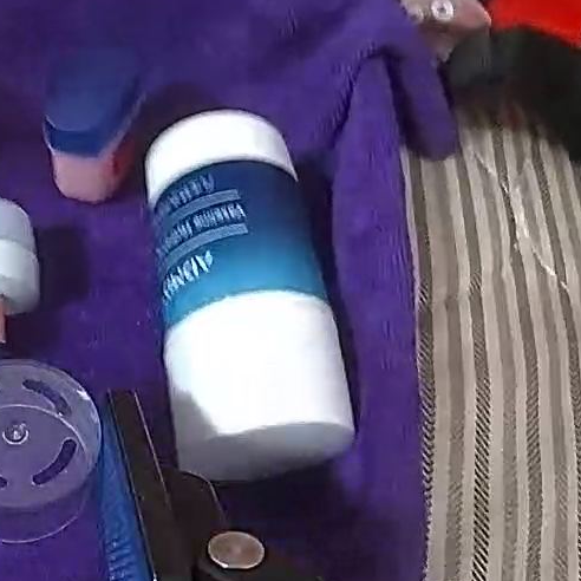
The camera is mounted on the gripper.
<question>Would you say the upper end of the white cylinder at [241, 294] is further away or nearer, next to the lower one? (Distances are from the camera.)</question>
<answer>Further away</answer>
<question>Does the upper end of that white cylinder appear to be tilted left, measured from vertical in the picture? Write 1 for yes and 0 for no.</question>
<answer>1</answer>
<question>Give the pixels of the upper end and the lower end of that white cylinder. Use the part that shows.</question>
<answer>[201, 114] and [272, 474]</answer>
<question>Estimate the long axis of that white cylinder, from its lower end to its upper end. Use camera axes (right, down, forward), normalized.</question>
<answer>(-0.21, -0.86, 0.47)</answer>
